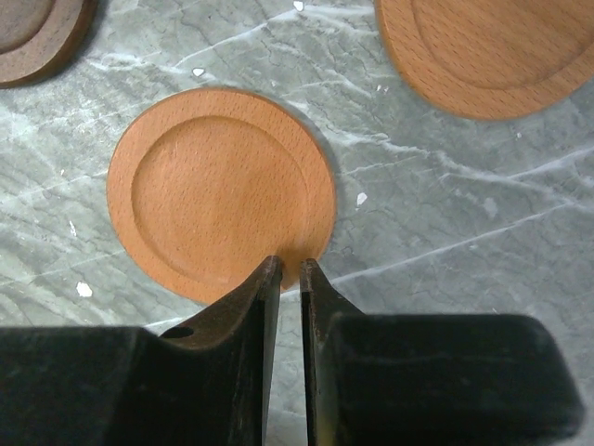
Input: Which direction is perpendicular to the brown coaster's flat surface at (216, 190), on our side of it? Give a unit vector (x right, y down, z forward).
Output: x=-0.01, y=0.37, z=-0.93
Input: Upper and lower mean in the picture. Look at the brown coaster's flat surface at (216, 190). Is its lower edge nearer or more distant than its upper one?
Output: More distant.
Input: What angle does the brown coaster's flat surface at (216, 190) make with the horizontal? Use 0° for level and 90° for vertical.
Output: 1°.
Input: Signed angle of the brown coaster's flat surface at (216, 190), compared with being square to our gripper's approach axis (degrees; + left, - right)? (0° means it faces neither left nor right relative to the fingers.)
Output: 0
